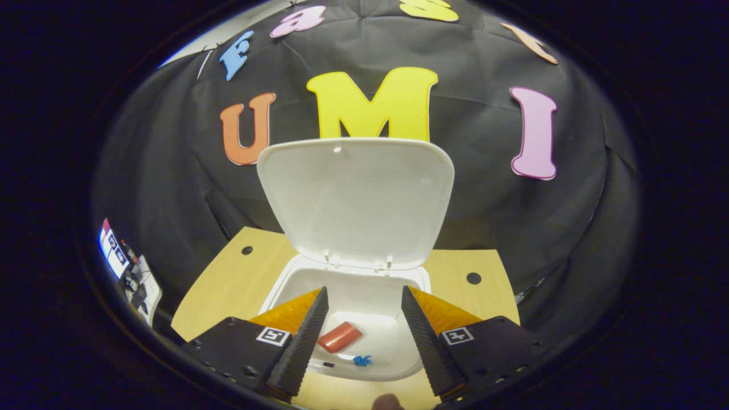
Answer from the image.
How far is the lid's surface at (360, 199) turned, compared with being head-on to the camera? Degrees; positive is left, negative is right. 10
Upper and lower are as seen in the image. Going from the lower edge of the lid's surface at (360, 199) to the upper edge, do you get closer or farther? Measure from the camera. Closer
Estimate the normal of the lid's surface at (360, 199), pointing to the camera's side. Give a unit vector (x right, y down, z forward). [-0.13, 0.60, -0.79]
